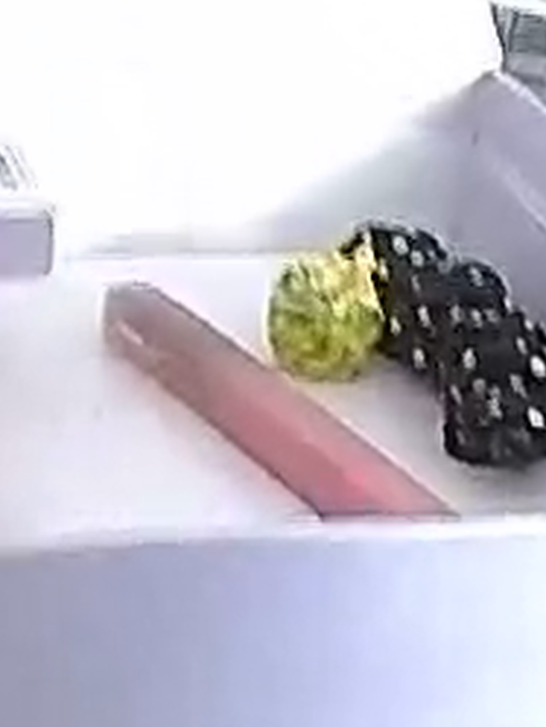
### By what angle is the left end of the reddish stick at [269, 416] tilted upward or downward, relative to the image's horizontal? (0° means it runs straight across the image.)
Upward by 36 degrees.

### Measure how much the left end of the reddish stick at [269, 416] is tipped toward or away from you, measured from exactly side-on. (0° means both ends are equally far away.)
Away from me by 45 degrees.

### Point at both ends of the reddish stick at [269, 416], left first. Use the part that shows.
[102, 299] and [433, 538]

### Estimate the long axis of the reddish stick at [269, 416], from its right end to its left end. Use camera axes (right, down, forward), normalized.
[-0.57, -0.40, 0.71]

